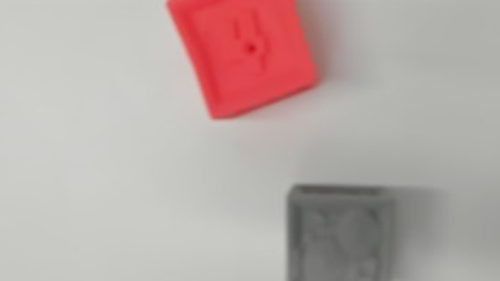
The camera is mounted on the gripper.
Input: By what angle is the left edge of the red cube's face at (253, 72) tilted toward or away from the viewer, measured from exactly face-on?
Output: away from the viewer by 5 degrees
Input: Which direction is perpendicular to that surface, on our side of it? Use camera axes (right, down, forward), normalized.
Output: (-0.10, -0.03, -0.99)
